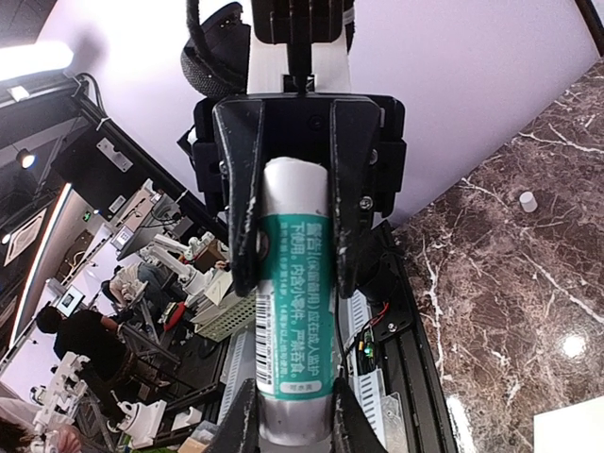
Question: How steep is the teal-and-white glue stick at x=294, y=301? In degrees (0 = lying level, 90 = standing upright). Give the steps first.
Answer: Ends: upper x=293, y=157; lower x=295, y=445
Axis, lower to upper (right, down, forward): (-0.01, -0.99, 0.13)
Up: (-0.68, -0.65, -0.35)
Result: 37°

